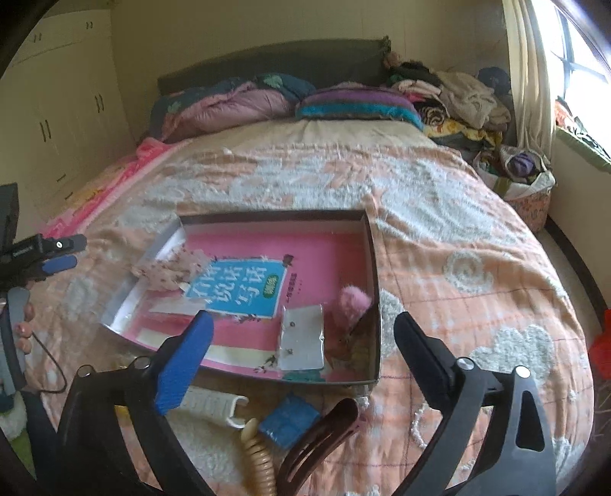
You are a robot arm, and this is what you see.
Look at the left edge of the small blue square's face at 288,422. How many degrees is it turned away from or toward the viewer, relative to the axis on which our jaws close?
3 degrees away
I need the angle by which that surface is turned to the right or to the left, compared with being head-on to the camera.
7 degrees left
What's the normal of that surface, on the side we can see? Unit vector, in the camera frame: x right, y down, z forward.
x=-0.05, y=-0.63, z=-0.77
